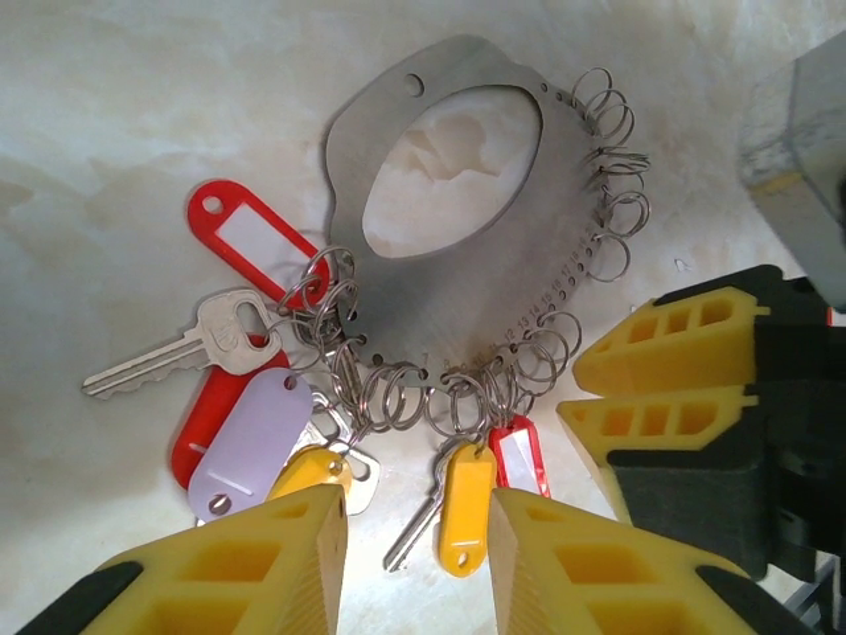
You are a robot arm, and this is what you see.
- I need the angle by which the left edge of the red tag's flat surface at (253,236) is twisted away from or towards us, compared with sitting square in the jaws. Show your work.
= Normal (right, down, forward): (0.54, -0.07, -0.84)
Line between the fingertips: (1.00, 0.01, 0.01)
Result: 32 degrees towards us
